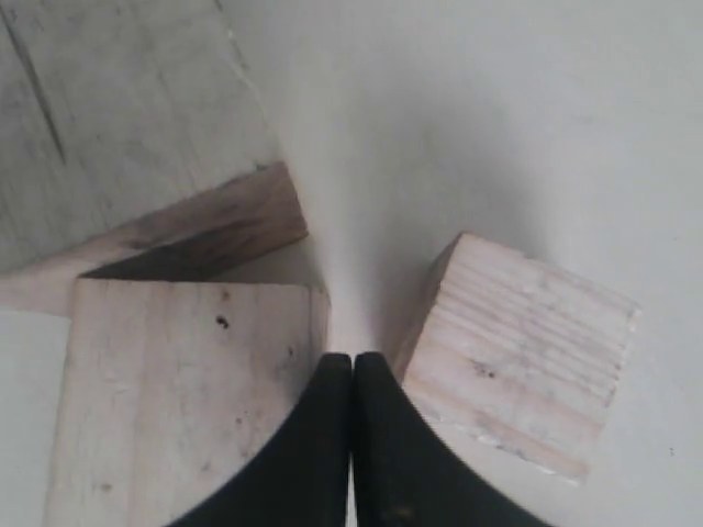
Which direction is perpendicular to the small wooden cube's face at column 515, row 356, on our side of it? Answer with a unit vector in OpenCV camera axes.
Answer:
(0.00, -0.18, -0.98)
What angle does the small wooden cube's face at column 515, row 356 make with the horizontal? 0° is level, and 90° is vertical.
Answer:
1°
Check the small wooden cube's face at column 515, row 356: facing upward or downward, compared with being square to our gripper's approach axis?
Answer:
upward
